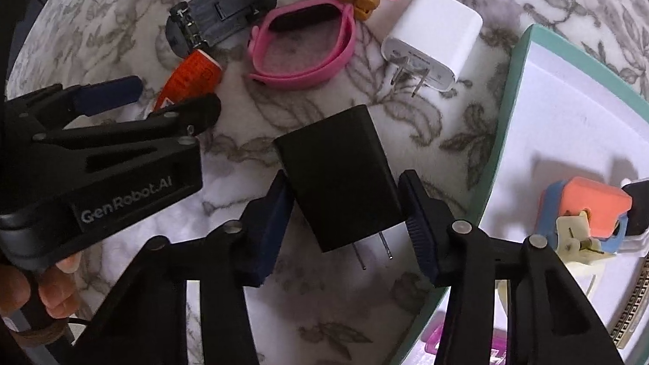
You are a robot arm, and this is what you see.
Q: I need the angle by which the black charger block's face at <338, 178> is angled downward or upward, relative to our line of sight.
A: 4° down
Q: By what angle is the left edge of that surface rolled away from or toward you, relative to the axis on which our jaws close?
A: 1° away
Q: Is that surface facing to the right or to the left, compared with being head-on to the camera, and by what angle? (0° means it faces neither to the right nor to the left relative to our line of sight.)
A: 2° left
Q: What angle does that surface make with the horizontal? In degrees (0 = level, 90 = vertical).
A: 9°
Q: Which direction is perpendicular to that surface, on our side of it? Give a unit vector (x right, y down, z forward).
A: (-0.09, 0.09, -0.99)
